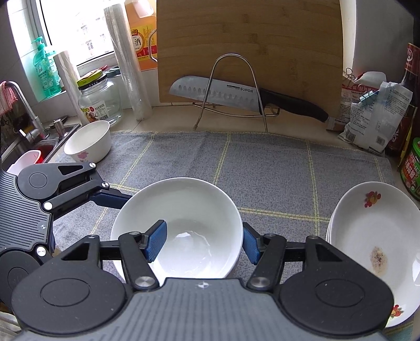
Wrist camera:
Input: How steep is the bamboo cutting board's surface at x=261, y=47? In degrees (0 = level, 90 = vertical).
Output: 71 deg.
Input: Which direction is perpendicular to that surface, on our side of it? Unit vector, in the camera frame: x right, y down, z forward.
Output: x=-0.27, y=0.44, z=-0.86
